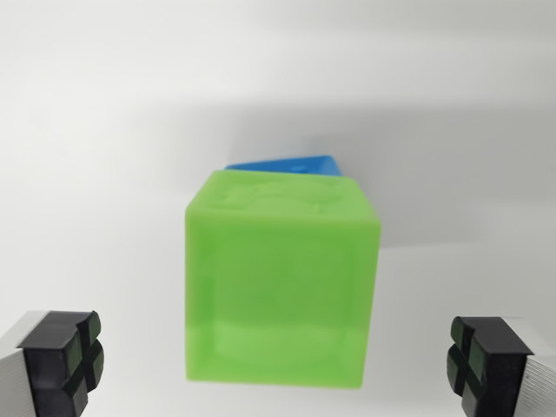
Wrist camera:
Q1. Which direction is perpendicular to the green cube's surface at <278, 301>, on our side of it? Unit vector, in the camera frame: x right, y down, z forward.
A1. [0.03, 0.28, -0.96]

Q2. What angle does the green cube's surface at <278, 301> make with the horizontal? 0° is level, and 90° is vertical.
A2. 3 degrees

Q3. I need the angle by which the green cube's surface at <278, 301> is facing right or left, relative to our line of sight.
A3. 2 degrees right

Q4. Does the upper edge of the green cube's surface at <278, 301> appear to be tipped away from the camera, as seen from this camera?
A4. nope

